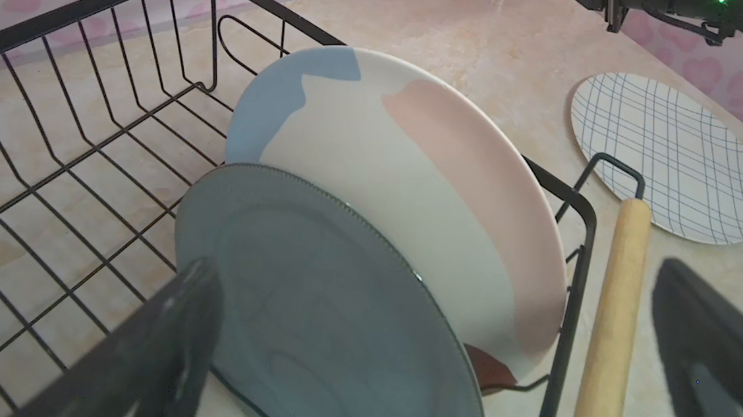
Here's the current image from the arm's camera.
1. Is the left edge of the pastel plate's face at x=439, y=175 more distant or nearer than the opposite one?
More distant.
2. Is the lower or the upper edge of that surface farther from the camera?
The lower edge.
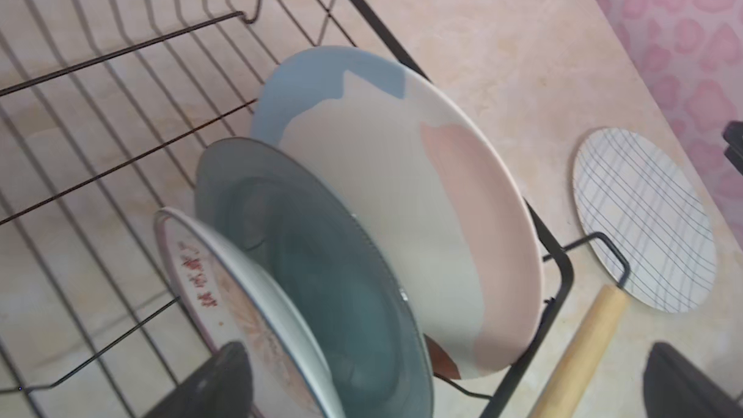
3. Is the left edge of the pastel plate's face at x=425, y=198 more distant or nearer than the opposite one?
More distant.
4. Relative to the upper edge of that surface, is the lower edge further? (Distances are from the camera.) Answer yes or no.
Yes.
